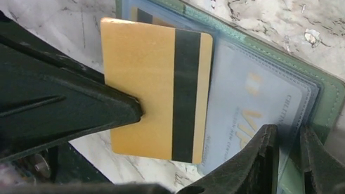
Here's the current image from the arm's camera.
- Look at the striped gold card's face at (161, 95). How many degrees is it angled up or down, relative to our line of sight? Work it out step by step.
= Normal (right, down, forward): (-0.26, 0.43, -0.86)
Result: 27° down
